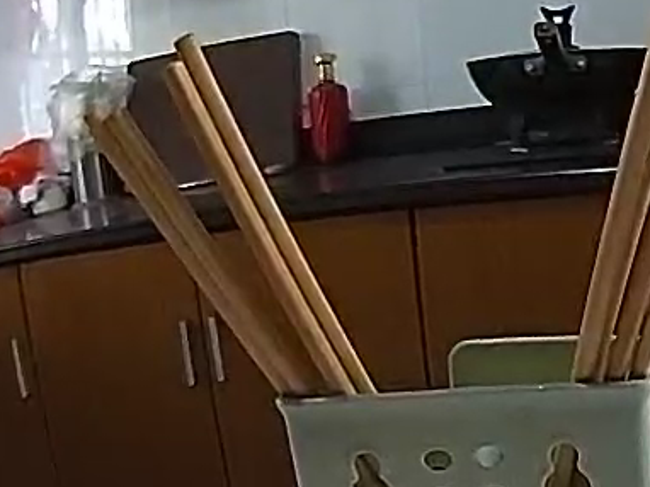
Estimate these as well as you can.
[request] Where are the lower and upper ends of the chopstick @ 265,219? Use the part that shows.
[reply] 362,397 and 176,39
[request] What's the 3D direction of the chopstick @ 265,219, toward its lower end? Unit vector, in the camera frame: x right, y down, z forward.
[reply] x=0.45, y=0.84, z=0.32
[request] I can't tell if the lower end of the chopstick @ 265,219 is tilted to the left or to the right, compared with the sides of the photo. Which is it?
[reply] right
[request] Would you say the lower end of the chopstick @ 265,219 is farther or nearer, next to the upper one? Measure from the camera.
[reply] farther
